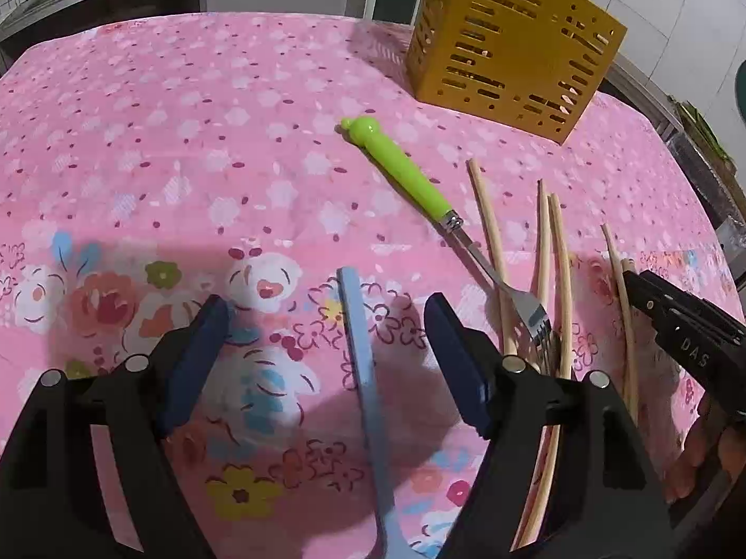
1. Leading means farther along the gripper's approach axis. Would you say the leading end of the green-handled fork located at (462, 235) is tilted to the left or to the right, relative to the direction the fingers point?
left
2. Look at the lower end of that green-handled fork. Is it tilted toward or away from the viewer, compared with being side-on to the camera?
toward
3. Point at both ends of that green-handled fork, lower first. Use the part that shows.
(564, 362) and (345, 116)
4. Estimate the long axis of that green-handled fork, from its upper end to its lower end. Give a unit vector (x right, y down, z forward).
[0.59, 0.77, -0.23]
